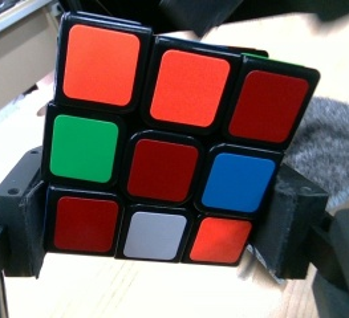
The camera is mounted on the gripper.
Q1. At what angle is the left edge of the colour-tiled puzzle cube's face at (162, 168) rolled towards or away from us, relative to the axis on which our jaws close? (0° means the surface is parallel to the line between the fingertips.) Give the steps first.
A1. Normal (right, down, forward): x=0.18, y=0.34, z=-0.92
Line between the fingertips: x=0.98, y=0.00, z=0.21
Result: 1° away

